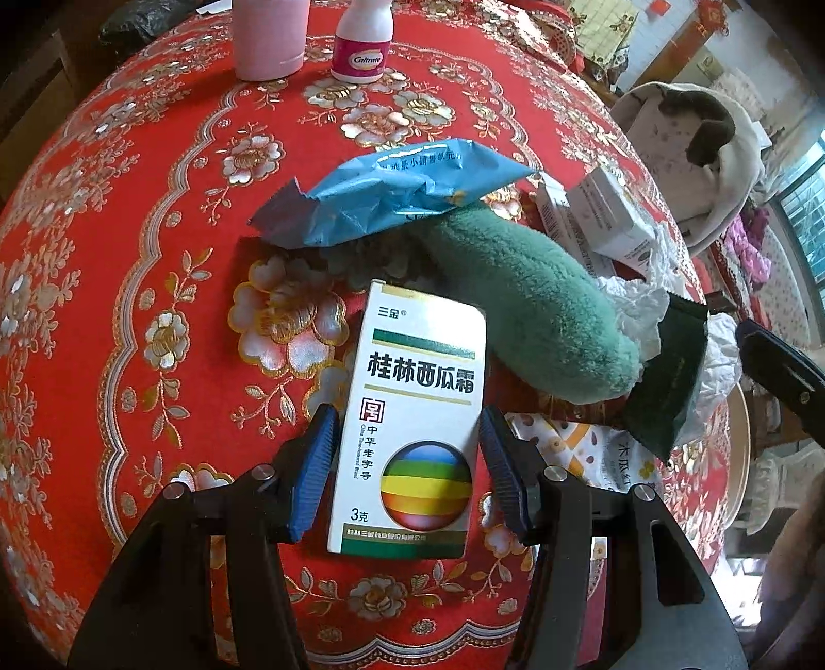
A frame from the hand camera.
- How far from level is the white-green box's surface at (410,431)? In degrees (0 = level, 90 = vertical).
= 2 degrees
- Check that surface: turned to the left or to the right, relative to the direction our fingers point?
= to the right
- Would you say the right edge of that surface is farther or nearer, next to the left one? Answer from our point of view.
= farther
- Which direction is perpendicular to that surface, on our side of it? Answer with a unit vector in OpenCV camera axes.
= (0.23, -0.34, -0.91)
